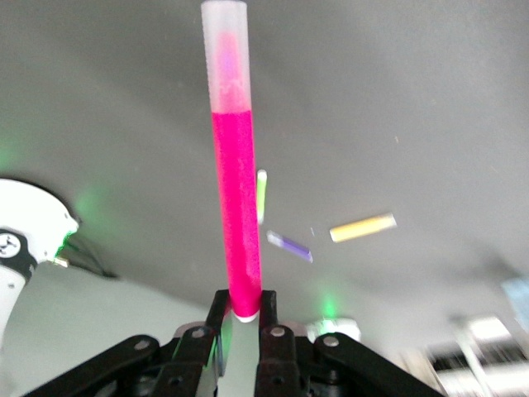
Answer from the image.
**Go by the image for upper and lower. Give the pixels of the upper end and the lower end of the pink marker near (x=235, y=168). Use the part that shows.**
(x=220, y=0) and (x=249, y=321)

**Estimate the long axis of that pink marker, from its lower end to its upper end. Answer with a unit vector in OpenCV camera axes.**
[-0.05, -0.91, -0.41]

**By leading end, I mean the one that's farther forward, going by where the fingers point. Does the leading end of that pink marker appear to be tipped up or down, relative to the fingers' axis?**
down

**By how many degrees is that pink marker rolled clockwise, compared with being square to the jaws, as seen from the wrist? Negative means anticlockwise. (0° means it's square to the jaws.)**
-1

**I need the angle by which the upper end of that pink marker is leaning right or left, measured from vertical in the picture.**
5 degrees left

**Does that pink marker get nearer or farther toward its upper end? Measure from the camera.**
nearer

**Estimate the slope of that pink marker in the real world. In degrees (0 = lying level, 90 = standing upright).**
27 degrees

